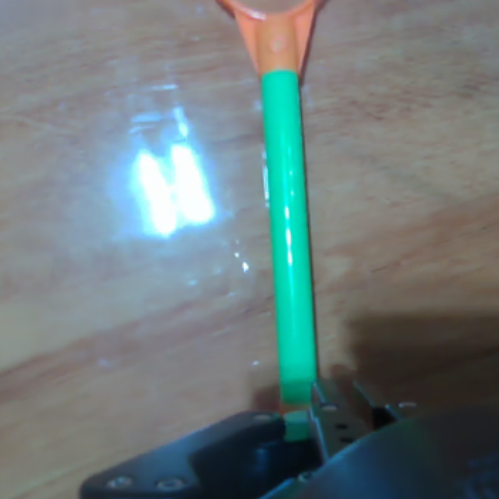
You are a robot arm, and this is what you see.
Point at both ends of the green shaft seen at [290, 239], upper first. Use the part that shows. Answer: [281, 70] and [300, 405]
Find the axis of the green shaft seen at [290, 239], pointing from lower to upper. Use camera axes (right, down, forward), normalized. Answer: (-0.06, -1.00, 0.03)
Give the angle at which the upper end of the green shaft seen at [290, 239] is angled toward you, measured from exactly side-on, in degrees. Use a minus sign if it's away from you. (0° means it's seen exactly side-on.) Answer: -3
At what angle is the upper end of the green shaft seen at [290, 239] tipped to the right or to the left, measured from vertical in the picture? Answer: to the left by 3°
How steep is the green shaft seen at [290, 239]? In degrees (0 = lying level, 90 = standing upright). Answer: 2°
